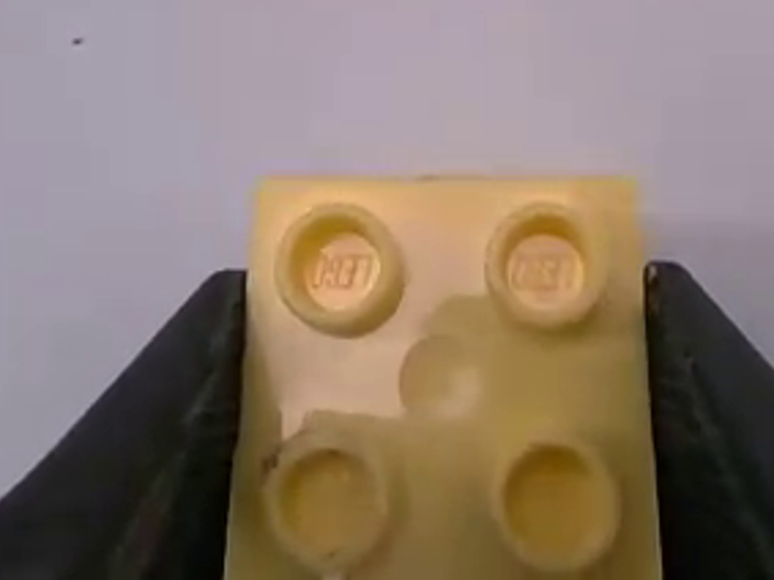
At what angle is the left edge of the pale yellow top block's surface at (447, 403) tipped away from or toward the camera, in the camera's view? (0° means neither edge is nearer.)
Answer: 1° away
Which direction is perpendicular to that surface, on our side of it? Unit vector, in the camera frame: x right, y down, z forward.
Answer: [-0.06, -0.04, -1.00]
